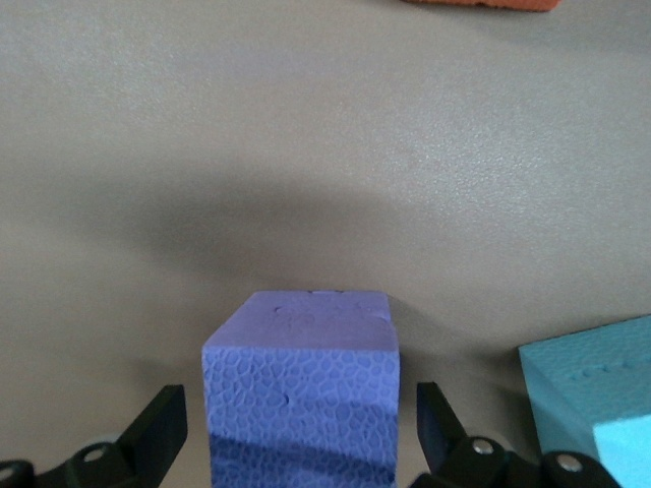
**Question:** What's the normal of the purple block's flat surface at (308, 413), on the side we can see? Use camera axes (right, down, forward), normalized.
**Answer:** (-0.08, 0.12, -0.99)

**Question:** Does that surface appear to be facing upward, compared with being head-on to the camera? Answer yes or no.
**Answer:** no

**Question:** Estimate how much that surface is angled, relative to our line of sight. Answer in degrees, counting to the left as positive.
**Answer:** 8

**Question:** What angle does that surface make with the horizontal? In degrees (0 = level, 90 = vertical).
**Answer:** 2 degrees

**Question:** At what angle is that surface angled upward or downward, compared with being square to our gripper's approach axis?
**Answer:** 0 degrees

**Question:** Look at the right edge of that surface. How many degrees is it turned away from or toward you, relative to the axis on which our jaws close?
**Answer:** 5 degrees toward me

